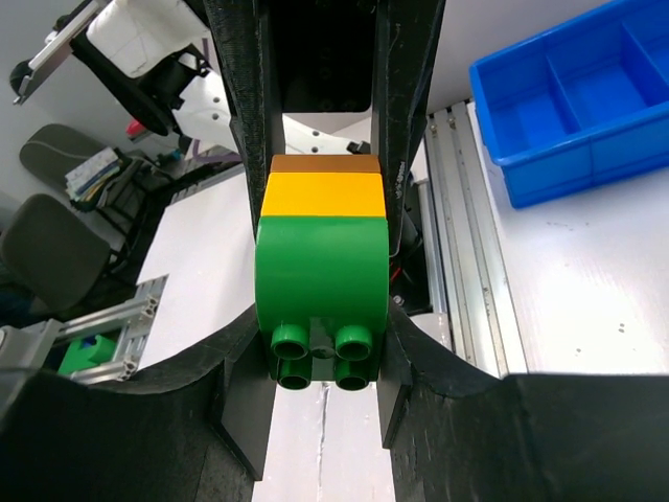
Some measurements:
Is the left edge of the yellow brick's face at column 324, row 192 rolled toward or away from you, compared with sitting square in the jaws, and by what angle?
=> 2° toward
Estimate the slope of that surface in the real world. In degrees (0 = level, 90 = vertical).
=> 31°
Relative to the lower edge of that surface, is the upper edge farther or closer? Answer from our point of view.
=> farther
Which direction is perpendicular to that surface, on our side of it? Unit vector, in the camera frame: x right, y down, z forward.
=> [0.02, -0.69, -0.73]
